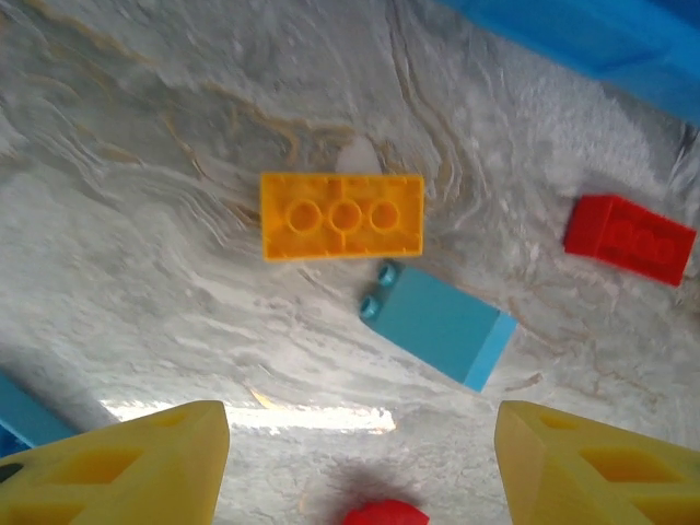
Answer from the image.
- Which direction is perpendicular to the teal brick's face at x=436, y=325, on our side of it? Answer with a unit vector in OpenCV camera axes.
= (-0.44, -0.23, -0.87)
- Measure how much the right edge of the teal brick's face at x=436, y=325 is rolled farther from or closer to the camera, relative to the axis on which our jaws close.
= 24 deg closer
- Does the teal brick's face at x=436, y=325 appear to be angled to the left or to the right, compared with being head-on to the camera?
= left
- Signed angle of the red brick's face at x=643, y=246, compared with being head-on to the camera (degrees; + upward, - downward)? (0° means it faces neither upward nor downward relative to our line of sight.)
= -7
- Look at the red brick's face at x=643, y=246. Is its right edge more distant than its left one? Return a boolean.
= true
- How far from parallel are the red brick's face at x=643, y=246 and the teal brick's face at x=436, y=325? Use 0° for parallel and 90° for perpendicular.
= 47 deg
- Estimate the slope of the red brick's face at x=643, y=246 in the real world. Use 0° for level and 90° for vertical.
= 2 deg
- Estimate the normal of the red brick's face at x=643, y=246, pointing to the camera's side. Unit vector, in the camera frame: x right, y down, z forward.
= (0.28, 0.11, -0.95)
